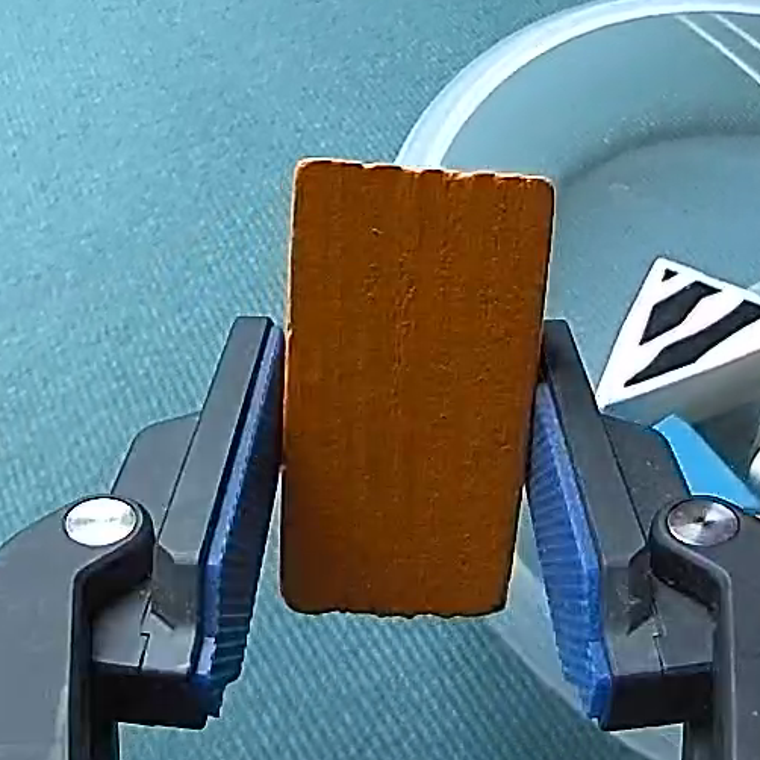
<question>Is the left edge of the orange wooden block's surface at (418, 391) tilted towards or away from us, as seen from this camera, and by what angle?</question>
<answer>3 degrees towards us.</answer>
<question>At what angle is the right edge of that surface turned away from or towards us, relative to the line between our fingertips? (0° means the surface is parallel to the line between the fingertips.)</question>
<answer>0 degrees.</answer>
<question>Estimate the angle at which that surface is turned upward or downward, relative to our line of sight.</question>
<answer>20 degrees downward.</answer>
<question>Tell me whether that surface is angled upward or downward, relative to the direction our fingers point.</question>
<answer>Upward.</answer>
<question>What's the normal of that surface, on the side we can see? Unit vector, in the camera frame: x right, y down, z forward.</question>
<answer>(0.01, 0.33, -0.94)</answer>
